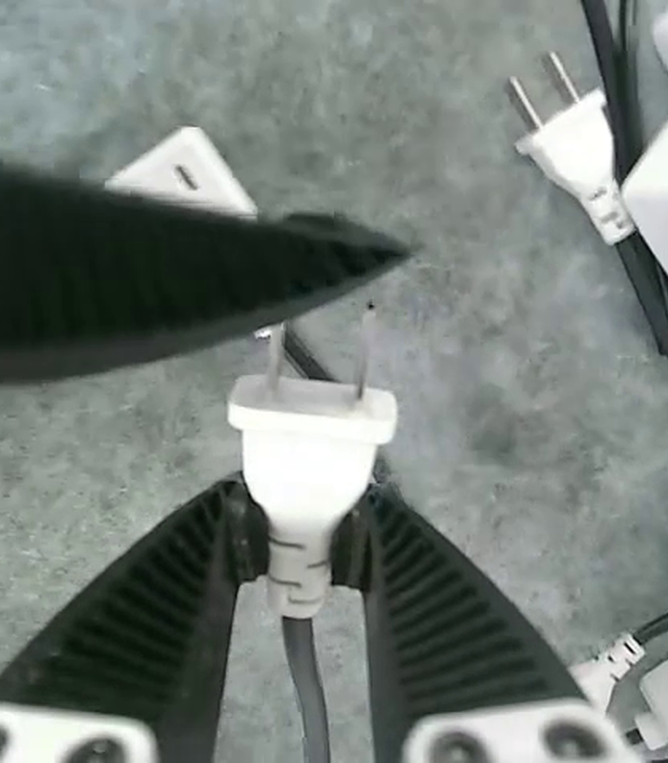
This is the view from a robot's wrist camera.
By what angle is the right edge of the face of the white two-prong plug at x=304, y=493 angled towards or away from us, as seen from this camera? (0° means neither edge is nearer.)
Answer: towards by 4 degrees
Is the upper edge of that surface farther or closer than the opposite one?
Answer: closer
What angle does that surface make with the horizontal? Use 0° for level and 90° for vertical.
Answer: 10 degrees
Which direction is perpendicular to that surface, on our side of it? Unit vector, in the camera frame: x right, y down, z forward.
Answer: x=-0.03, y=0.40, z=-0.91
